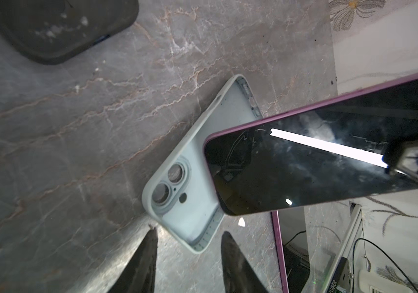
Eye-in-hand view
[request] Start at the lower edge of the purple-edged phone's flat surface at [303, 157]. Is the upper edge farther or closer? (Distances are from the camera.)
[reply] Closer
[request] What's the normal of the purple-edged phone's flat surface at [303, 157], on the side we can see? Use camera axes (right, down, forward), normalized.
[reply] x=-0.09, y=0.32, z=-0.94
